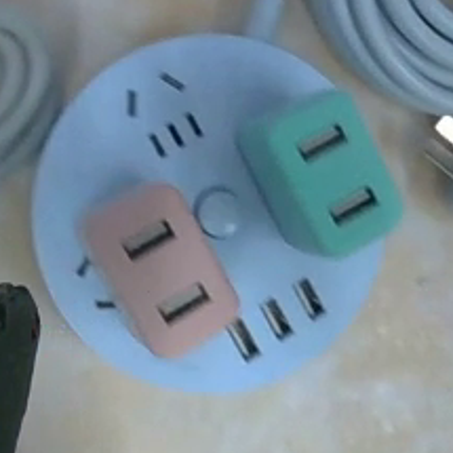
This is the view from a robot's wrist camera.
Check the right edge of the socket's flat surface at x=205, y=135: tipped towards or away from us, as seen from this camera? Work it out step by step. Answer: Normal (right, down, forward): (0.21, 0.04, -0.98)
Result: Away from us.
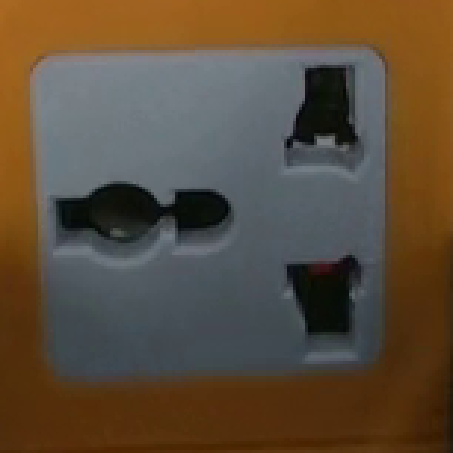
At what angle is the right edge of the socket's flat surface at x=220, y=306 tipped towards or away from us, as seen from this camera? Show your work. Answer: Normal (right, down, forward): (0.04, 0.33, -0.94)
Result: 2° away from us.
